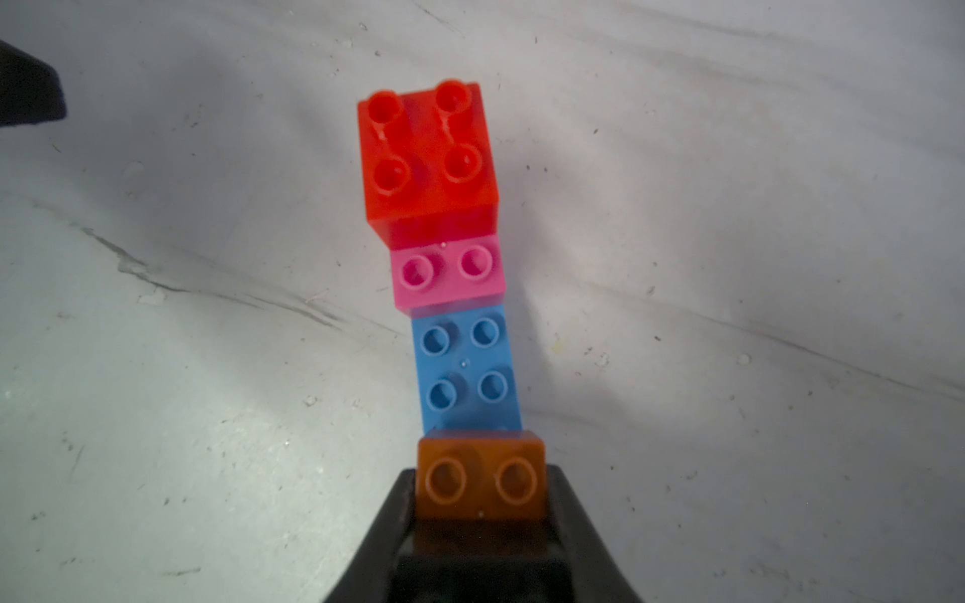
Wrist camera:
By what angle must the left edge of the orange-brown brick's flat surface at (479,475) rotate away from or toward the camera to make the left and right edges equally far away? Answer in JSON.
{"turn": "toward", "degrees": 2}
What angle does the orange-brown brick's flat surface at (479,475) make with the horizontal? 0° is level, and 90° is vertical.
3 degrees
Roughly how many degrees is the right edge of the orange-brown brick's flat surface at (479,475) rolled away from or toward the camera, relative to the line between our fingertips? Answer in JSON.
{"direction": "toward", "degrees": 2}
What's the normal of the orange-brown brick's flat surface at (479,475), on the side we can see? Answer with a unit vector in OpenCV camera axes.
x=-0.02, y=-0.12, z=-0.99
